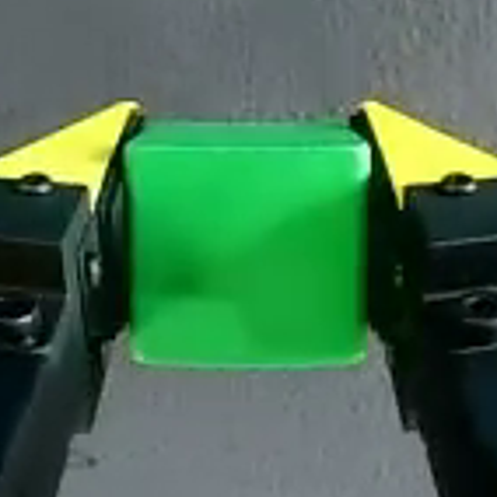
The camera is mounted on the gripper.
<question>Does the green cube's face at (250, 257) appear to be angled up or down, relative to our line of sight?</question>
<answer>down</answer>
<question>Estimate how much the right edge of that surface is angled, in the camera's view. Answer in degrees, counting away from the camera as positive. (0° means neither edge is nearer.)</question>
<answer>-2</answer>
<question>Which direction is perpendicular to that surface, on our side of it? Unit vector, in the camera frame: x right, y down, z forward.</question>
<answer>[-0.04, 0.30, -0.95]</answer>
